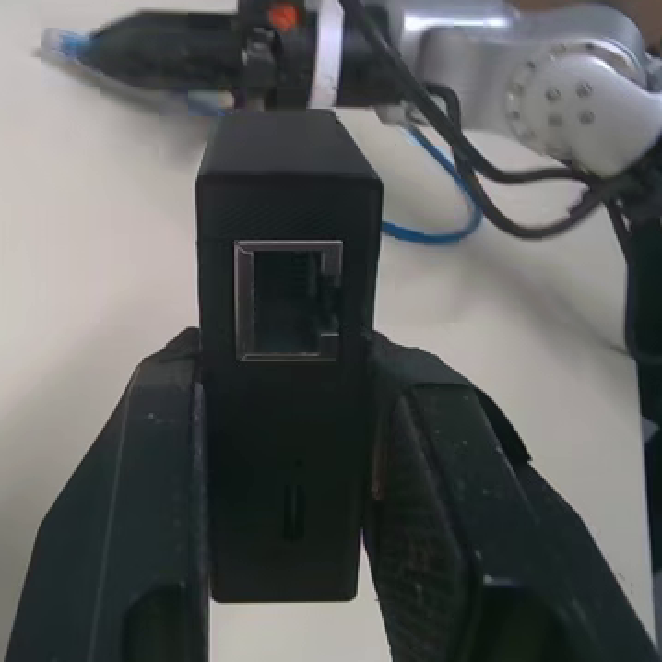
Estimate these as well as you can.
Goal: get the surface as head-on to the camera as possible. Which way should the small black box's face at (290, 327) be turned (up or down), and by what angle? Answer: turn it up by 11 deg
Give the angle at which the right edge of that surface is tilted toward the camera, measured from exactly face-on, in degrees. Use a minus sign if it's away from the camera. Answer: -4
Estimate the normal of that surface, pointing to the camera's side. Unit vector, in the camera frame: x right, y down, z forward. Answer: [0.12, 0.20, -0.97]
